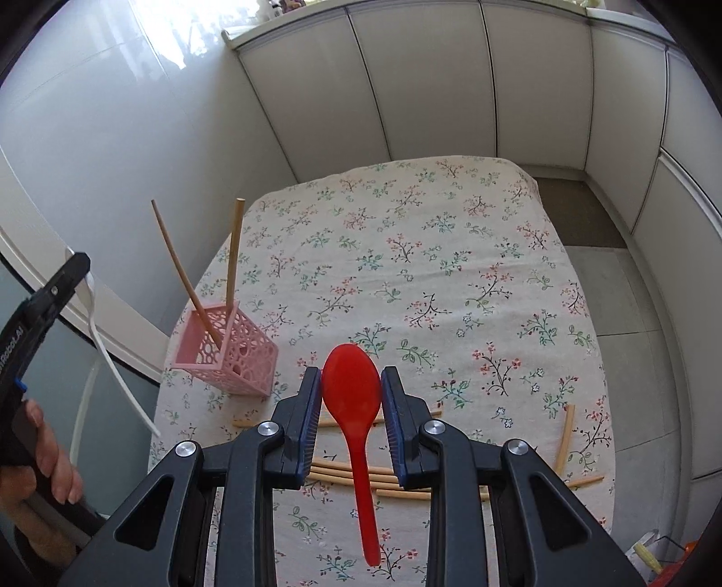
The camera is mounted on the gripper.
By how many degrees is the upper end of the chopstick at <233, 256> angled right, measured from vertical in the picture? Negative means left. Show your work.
Ends: upper <241, 198>; lower <229, 314>
Result: 6
